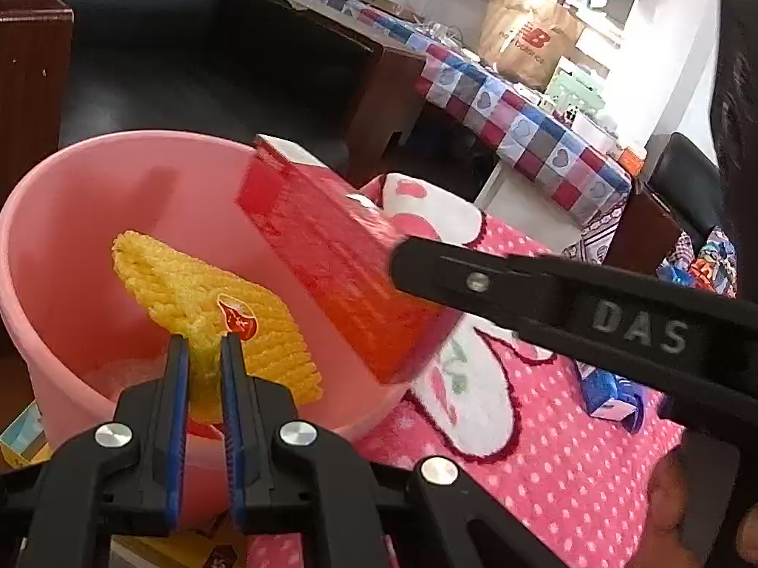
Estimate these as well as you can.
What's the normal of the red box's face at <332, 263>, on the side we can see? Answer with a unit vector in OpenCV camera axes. x=-0.60, y=-0.04, z=-0.80
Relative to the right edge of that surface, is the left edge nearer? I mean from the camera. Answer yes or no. no
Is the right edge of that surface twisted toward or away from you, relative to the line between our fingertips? toward
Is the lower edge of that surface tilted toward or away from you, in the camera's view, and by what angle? 6 deg toward
